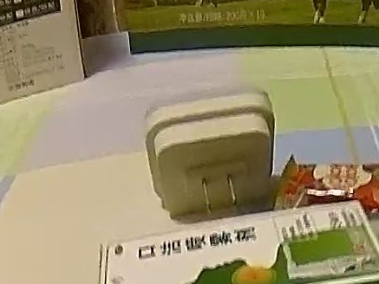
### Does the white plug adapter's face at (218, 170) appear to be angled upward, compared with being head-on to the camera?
No.

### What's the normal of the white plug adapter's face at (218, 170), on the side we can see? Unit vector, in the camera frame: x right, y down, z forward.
x=0.11, y=0.58, z=-0.80

